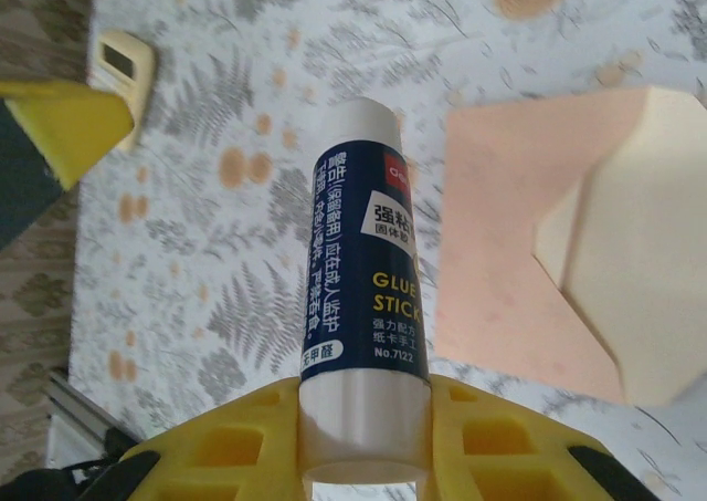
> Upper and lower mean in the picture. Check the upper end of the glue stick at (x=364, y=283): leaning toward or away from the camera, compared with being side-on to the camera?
away from the camera
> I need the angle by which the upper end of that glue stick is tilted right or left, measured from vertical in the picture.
left by 1°
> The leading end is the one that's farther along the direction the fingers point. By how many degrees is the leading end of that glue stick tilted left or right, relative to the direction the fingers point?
right by 1°
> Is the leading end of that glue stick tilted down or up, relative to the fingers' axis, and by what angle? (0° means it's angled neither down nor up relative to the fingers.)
up by 33°
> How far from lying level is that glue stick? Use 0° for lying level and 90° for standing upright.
23°
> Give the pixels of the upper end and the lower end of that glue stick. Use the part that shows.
(x=361, y=98) and (x=366, y=483)
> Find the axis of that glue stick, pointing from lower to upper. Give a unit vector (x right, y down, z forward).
[0.00, -0.87, 0.49]
